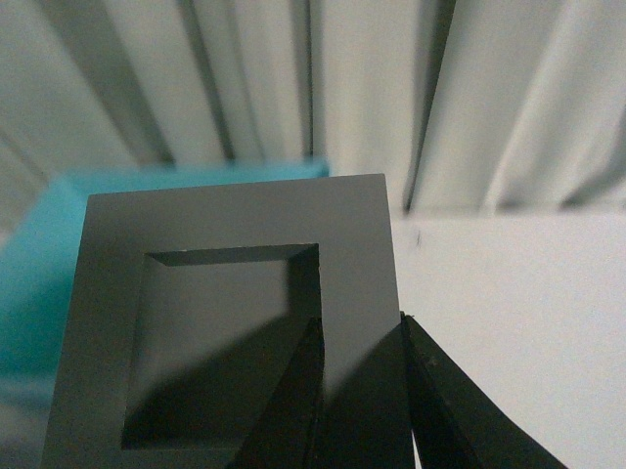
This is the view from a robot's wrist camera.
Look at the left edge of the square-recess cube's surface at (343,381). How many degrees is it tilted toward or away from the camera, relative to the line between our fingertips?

away by 7 degrees

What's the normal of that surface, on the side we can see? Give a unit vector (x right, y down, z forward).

[-0.11, -0.36, -0.92]

